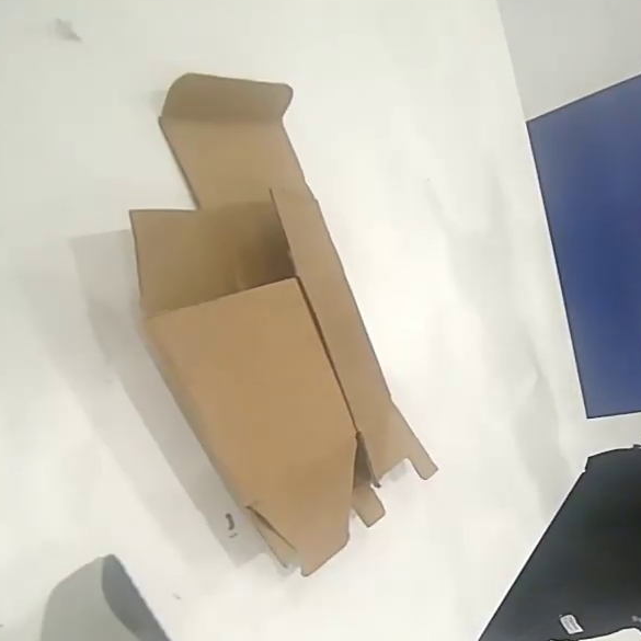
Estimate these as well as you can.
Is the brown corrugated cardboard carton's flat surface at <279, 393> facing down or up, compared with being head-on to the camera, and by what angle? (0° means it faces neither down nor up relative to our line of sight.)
Up by 10 degrees
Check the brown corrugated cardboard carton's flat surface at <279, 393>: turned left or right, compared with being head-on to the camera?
Right
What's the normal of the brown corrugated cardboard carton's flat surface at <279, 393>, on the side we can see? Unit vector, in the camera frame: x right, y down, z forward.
[0.69, -0.20, -0.69]
